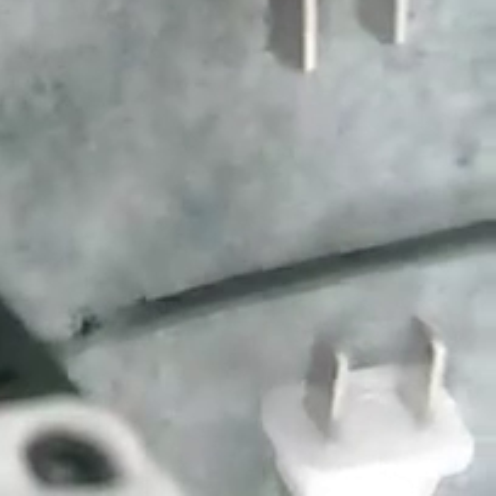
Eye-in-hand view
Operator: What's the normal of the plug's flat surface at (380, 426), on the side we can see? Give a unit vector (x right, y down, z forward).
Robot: [0.08, -0.70, -0.71]
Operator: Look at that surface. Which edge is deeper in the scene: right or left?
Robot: Right.
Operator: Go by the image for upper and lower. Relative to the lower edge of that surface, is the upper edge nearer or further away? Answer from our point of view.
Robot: Further away.
